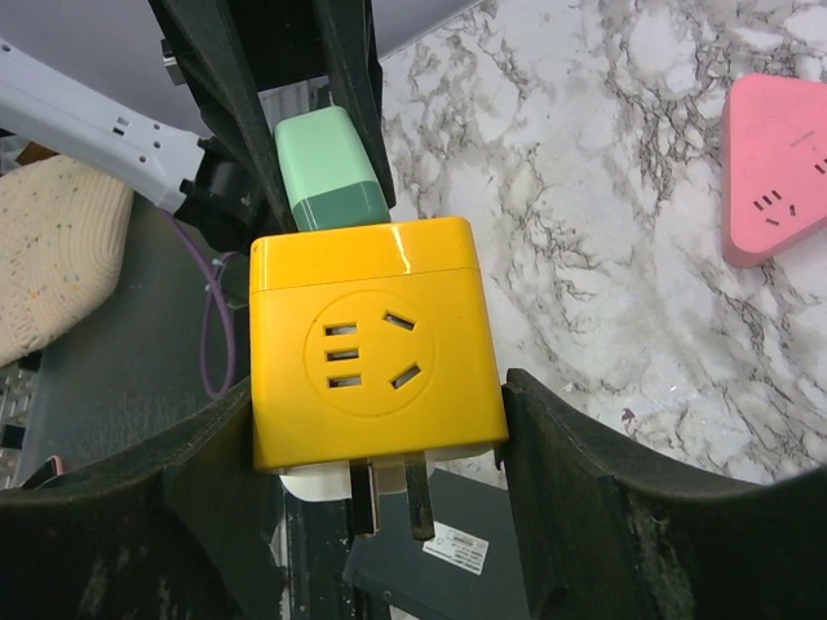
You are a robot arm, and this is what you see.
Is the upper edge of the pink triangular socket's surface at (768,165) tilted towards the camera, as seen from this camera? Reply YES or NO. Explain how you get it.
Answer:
Normal (right, down, forward): [-0.40, -0.24, -0.88]
Result: NO
